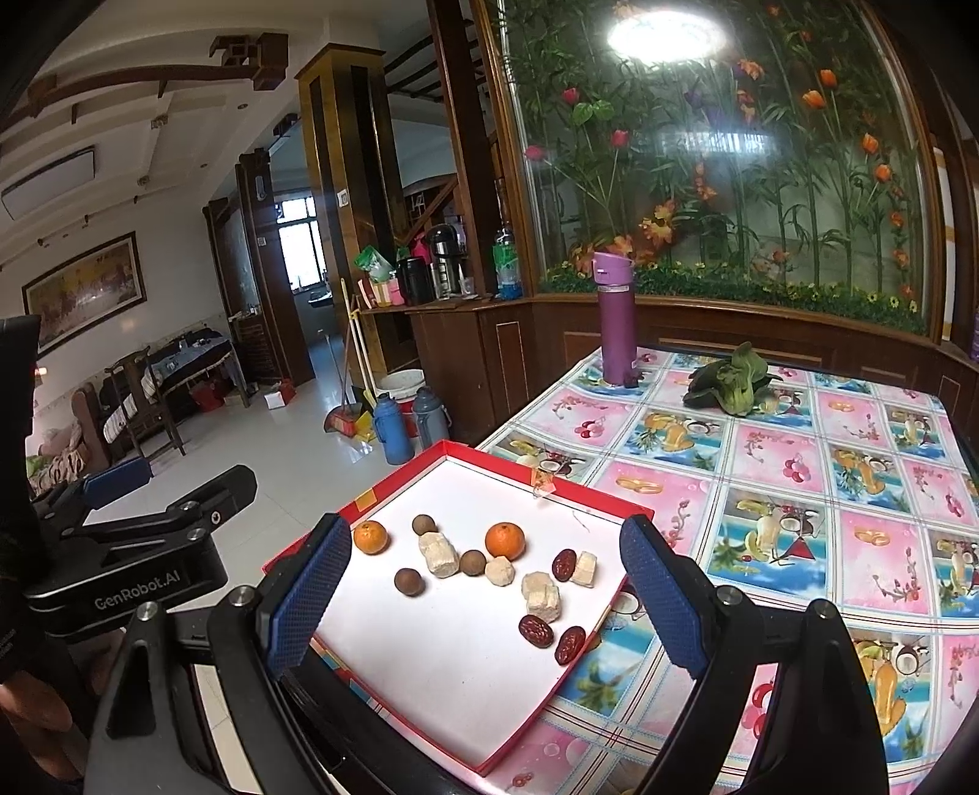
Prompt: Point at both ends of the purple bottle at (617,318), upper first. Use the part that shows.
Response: (611,251) and (620,386)

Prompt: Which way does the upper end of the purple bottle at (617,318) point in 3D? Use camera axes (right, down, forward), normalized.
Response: x=-0.17, y=-0.90, z=-0.41

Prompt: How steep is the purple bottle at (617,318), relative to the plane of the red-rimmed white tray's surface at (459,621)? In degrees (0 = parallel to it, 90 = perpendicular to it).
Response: 86°.

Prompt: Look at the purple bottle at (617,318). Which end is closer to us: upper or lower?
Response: Upper.

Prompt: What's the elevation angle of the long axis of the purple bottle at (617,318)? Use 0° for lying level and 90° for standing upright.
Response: 86°.

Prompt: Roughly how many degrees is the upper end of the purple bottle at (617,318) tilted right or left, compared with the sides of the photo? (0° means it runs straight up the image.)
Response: Left by 4°.

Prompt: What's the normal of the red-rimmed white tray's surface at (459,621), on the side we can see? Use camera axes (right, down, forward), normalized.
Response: x=-0.11, y=-0.90, z=-0.43

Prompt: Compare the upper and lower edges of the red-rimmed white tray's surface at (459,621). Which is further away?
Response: Upper.

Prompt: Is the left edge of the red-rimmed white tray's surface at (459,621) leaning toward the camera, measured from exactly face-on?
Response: No.

